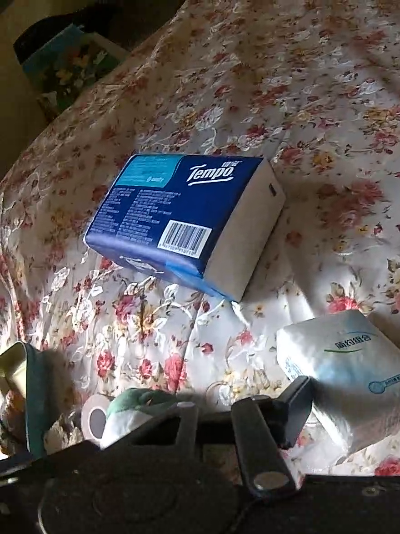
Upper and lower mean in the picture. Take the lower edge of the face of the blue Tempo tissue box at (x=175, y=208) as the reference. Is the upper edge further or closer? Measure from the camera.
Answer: further
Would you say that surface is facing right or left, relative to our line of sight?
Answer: left
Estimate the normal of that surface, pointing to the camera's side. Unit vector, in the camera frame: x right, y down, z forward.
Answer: [-0.52, -0.42, -0.75]
